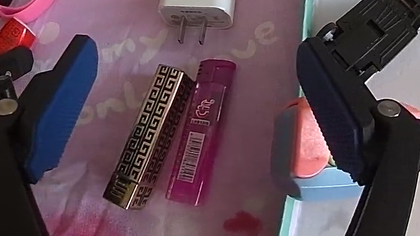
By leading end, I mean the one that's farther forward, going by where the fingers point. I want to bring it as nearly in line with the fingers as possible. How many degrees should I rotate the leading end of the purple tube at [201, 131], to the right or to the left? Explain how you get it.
Ends: upper [217, 58]; lower [183, 203]
Axis, lower to upper (right, down, forward): x=0.20, y=-0.97, z=0.16
Fingers: x=-0.04, y=-0.69, z=0.72
Result: turn it to the left by 16°

